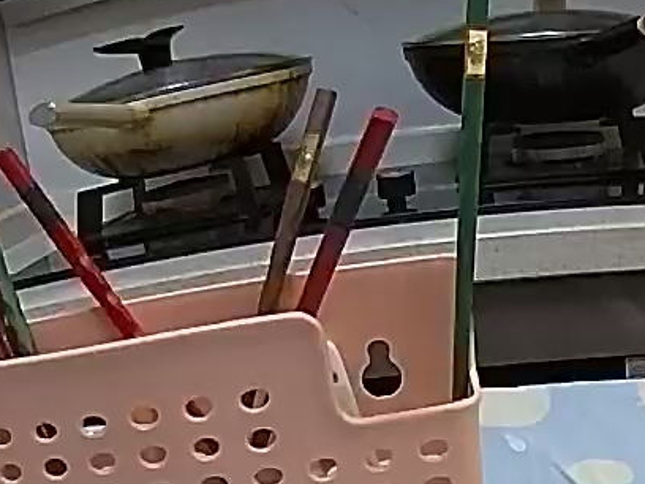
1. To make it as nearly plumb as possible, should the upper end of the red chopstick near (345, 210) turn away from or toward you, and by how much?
turn it 21° away from me
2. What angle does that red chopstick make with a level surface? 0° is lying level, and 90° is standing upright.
58°
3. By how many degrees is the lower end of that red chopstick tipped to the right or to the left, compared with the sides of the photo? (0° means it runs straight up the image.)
22° left
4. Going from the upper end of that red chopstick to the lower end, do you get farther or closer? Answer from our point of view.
farther
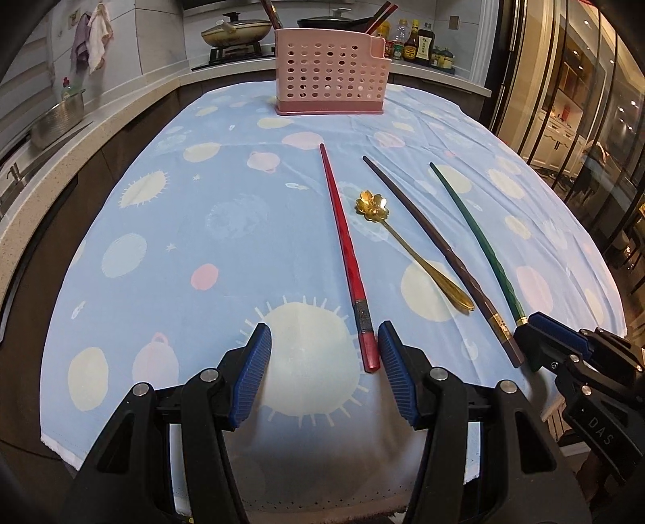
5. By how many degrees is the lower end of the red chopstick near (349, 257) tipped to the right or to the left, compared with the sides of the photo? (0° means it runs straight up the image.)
13° right
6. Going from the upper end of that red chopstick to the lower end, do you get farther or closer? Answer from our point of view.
closer
